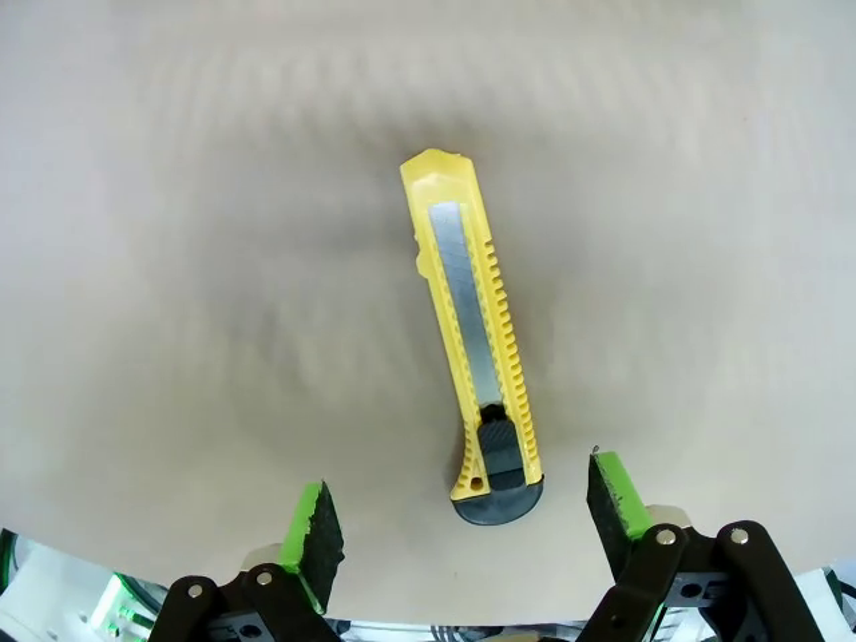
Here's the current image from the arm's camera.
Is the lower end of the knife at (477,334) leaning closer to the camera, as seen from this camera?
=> No
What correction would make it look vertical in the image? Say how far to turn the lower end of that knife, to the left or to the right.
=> Turn it 12° left
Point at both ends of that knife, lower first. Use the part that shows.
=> (513,522) and (435,147)
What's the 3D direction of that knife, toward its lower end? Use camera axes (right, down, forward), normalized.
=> (0.22, 0.93, 0.29)
